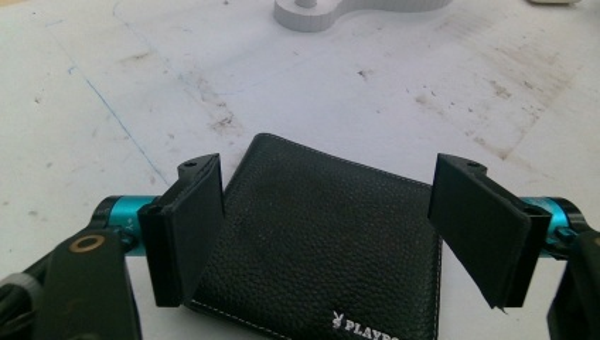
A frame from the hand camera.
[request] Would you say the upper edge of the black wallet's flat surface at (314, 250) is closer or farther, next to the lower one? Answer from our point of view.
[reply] farther
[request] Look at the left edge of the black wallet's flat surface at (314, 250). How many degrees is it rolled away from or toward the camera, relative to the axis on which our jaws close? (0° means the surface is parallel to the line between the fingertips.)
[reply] 4° toward
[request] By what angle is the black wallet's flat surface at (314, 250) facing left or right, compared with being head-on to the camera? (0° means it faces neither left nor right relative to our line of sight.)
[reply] 7° right
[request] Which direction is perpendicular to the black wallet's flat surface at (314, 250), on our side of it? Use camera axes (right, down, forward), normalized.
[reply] x=0.07, y=-0.59, z=-0.80
